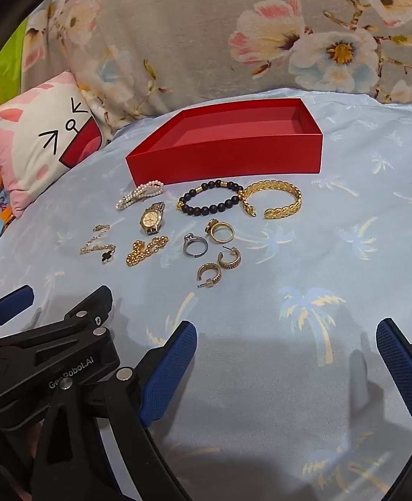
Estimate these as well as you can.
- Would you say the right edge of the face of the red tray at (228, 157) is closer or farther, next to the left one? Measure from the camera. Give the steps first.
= Normal (right, down, forward): x=-0.17, y=0.73, z=-0.66
Result: Closer
